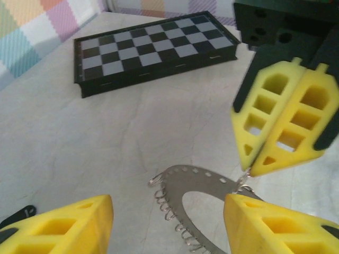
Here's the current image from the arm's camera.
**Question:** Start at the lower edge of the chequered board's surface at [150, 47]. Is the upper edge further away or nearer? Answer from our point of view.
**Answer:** Further away.

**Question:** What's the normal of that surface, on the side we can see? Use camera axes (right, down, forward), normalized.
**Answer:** x=-0.07, y=-0.62, z=-0.78

